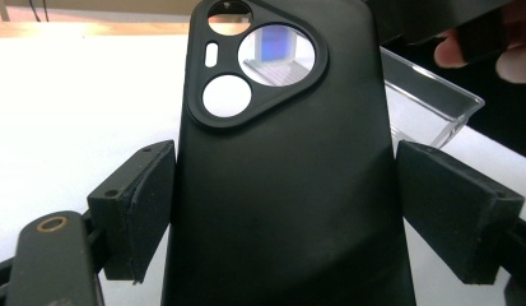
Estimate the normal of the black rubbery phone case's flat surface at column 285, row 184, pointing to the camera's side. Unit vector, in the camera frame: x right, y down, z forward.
(0.03, -0.29, -0.96)
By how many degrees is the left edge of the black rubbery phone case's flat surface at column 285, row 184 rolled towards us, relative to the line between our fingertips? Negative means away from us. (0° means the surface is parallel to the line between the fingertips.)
0
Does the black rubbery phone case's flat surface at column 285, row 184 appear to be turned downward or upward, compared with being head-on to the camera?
upward
